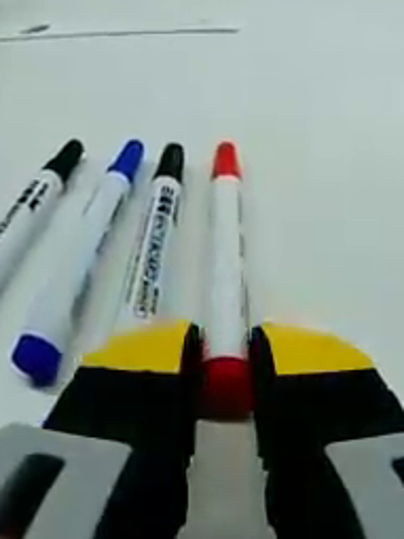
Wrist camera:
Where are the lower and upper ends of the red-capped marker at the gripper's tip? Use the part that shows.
[226, 419] and [226, 142]
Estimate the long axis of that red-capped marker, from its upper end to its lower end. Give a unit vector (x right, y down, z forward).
(-0.05, 0.64, -0.77)
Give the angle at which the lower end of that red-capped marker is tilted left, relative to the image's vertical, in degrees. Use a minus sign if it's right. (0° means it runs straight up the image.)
0
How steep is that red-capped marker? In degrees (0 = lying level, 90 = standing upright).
6 degrees.
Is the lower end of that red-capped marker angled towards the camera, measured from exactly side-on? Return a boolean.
True
